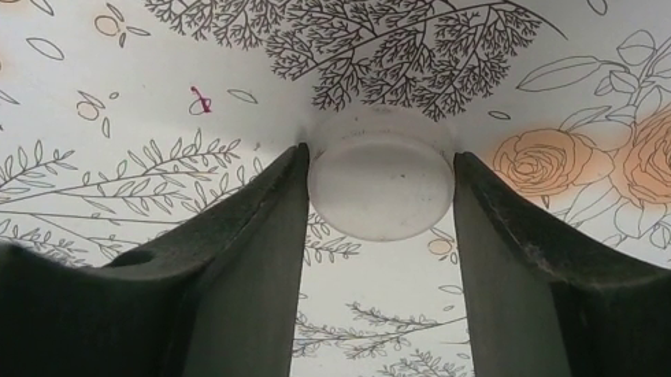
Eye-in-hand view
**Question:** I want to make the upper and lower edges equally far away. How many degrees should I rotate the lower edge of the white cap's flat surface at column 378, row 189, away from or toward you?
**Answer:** turn it 42 degrees toward me

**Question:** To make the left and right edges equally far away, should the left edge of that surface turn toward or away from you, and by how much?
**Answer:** 0 degrees

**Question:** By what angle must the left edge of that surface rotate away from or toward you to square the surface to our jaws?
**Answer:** turn it 1 degree away from me

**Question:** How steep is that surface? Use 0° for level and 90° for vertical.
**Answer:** 4 degrees

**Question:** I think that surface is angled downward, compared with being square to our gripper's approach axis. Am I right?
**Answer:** no

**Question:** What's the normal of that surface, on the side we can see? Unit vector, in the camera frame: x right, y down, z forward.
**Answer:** x=-0.06, y=0.67, z=-0.74

